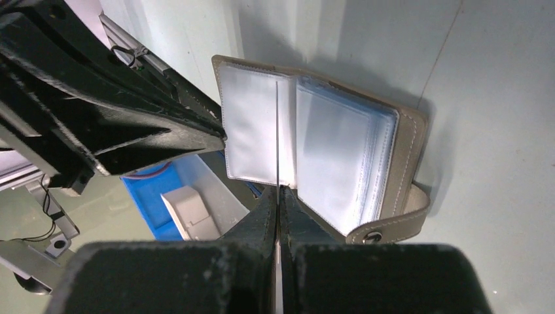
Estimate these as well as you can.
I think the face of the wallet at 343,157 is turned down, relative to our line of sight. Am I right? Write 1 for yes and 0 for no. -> 1
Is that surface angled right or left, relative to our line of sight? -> left
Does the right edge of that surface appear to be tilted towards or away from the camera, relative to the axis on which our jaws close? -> towards
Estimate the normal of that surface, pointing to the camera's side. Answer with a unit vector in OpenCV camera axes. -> [-0.71, 0.42, -0.57]
